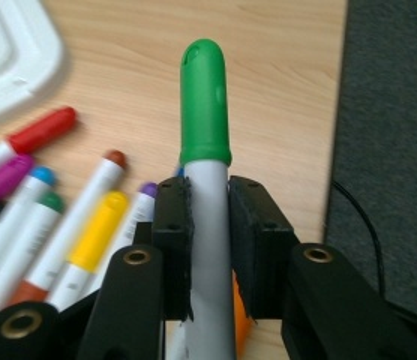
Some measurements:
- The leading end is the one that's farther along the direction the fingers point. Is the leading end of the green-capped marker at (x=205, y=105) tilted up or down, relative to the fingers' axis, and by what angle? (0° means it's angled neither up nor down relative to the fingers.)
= 59 degrees up.
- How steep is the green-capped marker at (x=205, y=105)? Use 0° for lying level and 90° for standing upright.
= 10 degrees.
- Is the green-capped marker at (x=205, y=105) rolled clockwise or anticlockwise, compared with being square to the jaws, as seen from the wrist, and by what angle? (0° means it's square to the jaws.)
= 1 degree clockwise.
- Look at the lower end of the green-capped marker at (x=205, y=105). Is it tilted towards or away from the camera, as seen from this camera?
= Towards.
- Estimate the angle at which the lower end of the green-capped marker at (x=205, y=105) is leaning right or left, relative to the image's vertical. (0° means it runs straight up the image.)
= 0 degrees.
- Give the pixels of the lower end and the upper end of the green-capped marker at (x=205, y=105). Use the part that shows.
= (x=205, y=165) and (x=205, y=39)
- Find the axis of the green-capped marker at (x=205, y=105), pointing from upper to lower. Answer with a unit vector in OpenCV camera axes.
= [0.00, 0.97, -0.23]
